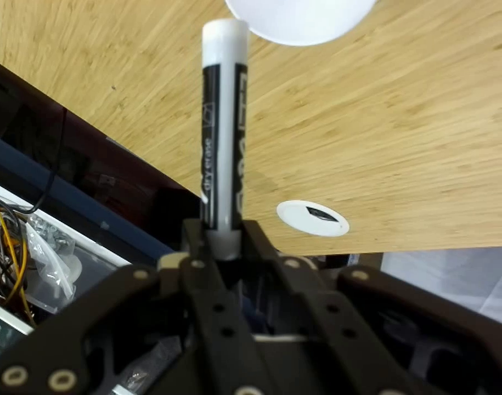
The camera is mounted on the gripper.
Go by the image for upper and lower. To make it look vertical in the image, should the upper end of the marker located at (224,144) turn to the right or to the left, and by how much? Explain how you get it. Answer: Ends: upper (226,19); lower (222,259)
Result: turn it to the left by 1°
